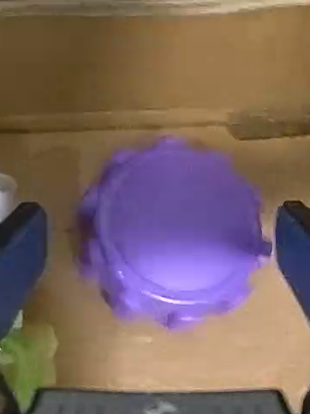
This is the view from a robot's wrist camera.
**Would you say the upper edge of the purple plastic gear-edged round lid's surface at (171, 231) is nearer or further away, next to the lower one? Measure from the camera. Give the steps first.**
Normal (right, down, forward): (0.13, -0.25, -0.96)
Result: further away

